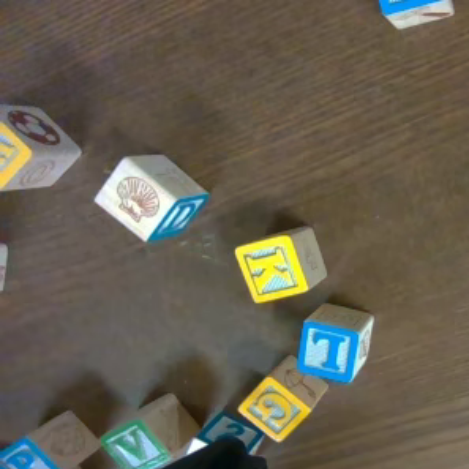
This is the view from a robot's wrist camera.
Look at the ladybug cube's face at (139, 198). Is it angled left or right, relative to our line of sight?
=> Left
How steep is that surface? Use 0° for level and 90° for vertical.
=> 1 degree
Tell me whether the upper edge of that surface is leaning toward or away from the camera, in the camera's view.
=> Toward
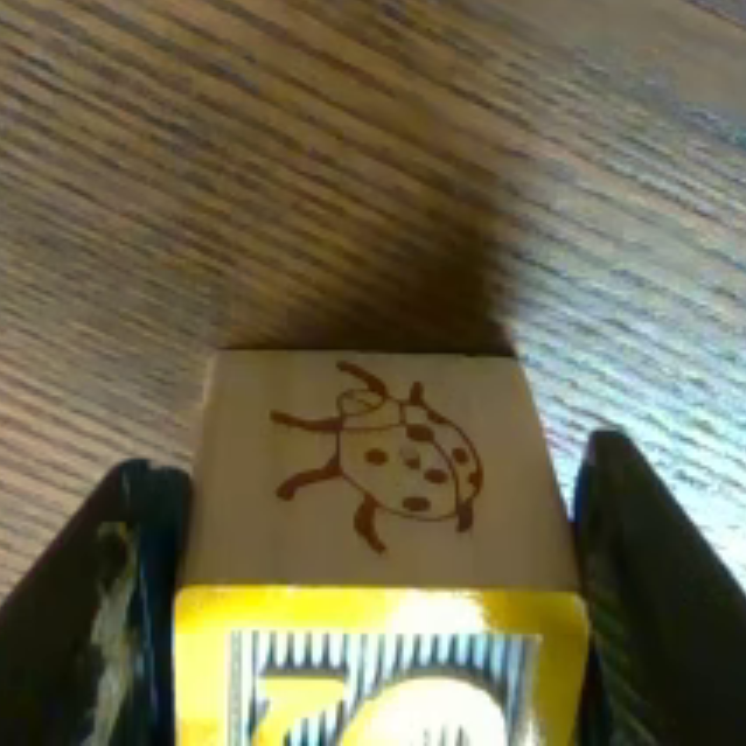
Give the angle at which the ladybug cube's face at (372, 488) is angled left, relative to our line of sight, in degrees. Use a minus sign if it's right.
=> -4
